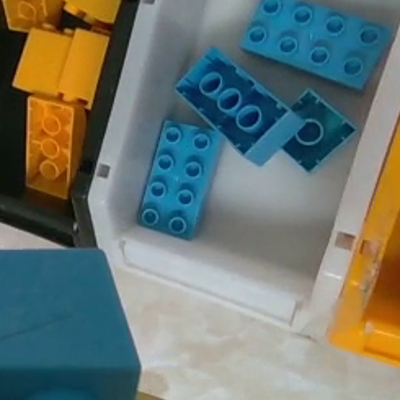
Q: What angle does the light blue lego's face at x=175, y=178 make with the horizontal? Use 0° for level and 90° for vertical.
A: 1 degree
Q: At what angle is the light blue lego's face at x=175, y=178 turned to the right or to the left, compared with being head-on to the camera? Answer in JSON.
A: {"direction": "left", "degrees": 14}
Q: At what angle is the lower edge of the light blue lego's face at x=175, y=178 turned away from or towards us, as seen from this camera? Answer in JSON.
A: {"direction": "none", "degrees": 0}
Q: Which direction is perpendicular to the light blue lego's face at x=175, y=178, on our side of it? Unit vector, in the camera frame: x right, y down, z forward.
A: (-0.20, 0.03, -0.98)
